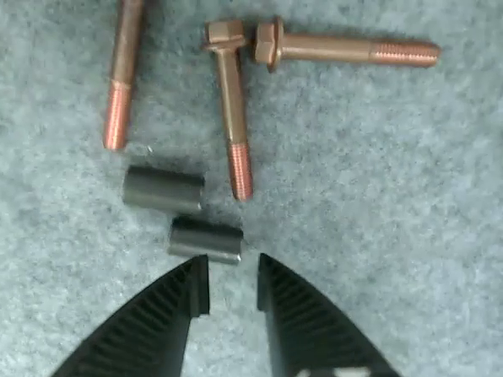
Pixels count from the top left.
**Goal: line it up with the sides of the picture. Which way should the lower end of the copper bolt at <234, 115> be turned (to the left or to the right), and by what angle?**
Turn it 6 deg left

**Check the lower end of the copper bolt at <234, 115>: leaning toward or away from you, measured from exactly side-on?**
Away

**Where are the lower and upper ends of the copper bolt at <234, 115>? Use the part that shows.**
<243, 200> and <223, 21>

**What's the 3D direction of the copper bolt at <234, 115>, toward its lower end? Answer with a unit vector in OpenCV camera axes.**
x=0.09, y=0.89, z=0.44

